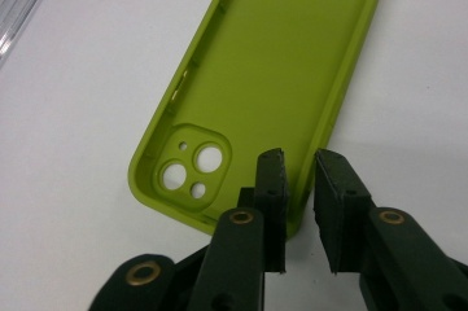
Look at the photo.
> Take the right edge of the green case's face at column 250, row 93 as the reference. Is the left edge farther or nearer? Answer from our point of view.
farther
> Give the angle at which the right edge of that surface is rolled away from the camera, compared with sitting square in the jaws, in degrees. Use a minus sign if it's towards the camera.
-11
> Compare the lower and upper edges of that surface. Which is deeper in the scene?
the upper edge
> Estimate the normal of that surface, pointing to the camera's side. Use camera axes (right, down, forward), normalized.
x=-0.32, y=-0.23, z=-0.92
